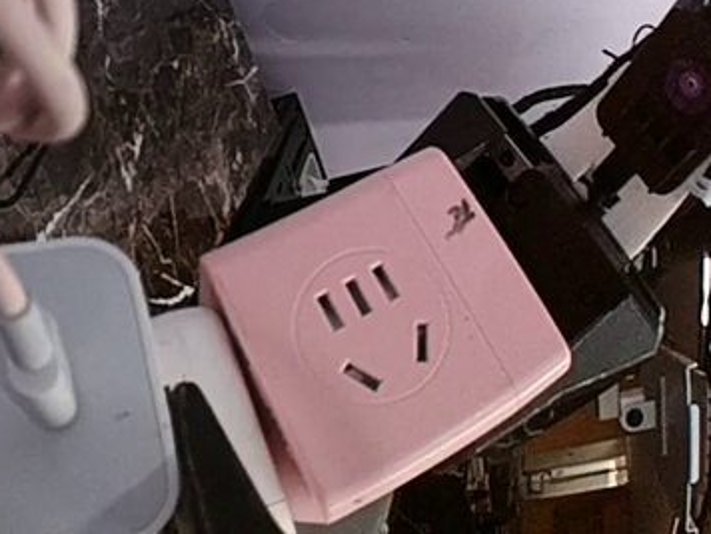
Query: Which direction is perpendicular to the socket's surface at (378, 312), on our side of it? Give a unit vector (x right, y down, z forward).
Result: (0.14, -0.32, -0.94)
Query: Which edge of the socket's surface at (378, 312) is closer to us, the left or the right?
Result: Left.
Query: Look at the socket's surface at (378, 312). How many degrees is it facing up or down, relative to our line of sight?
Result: Up by 15°.
